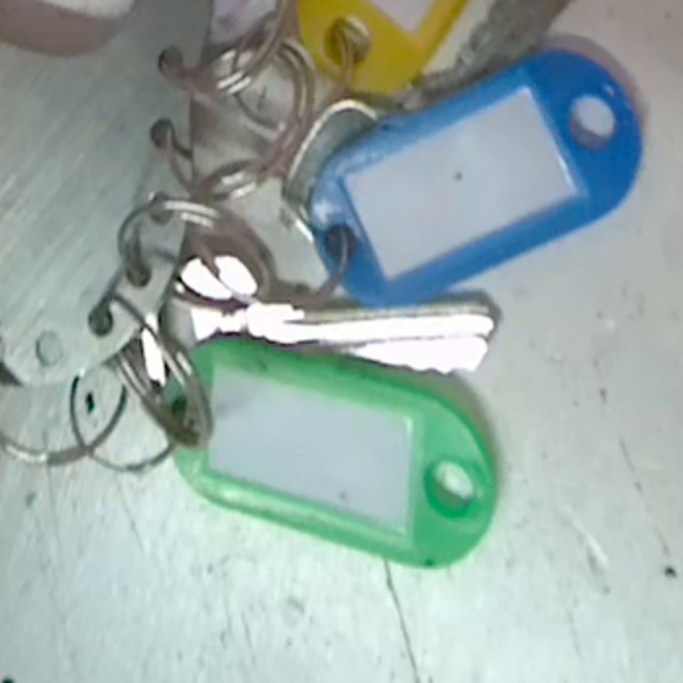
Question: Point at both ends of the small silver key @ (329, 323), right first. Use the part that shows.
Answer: (495, 356) and (168, 292)

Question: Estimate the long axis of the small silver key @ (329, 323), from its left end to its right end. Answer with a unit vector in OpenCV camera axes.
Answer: [0.95, 0.15, -0.28]

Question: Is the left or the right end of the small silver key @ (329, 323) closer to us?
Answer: The right end.

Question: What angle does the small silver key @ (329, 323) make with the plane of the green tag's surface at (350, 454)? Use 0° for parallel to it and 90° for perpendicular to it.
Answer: 1°.

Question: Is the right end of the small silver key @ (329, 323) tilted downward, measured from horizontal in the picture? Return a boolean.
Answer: True

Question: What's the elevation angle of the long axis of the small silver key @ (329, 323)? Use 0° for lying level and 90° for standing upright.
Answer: 0°.

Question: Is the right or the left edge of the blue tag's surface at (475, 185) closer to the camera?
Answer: The right edge.

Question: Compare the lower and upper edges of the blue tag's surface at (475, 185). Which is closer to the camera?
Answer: The upper edge.

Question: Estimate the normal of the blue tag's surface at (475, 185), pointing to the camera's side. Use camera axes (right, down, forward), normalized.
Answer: [-0.28, 0.31, -0.91]

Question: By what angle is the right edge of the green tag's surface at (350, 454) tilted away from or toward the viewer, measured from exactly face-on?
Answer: 20° toward the viewer.

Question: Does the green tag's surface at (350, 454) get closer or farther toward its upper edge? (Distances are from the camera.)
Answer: Closer.

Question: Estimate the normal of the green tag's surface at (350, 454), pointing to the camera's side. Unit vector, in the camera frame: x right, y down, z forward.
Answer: [-0.32, 0.25, -0.91]

